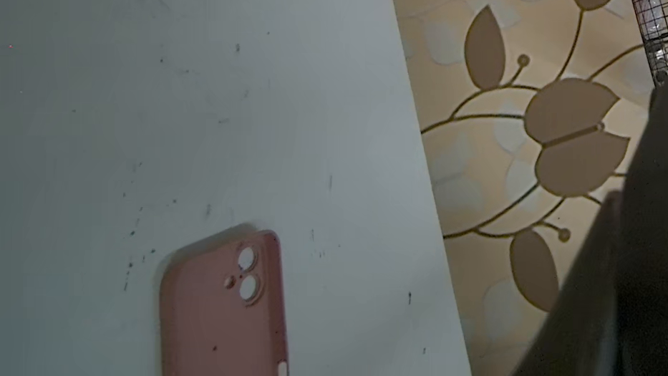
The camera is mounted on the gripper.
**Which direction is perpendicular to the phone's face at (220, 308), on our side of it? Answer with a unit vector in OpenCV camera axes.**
x=0.80, y=-0.19, z=-0.57

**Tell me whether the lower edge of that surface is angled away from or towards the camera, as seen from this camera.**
Towards

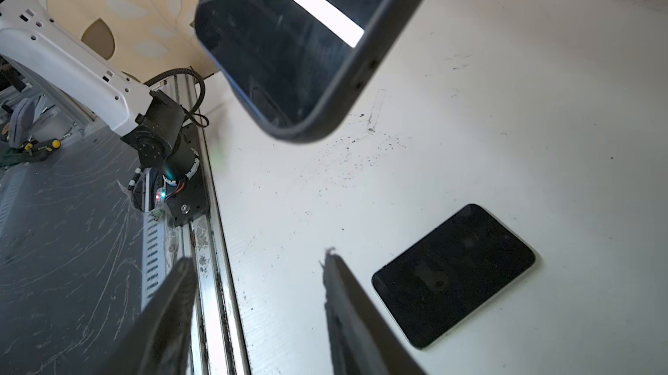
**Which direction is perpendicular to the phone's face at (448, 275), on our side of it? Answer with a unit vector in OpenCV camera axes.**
x=-0.19, y=-0.48, z=-0.86

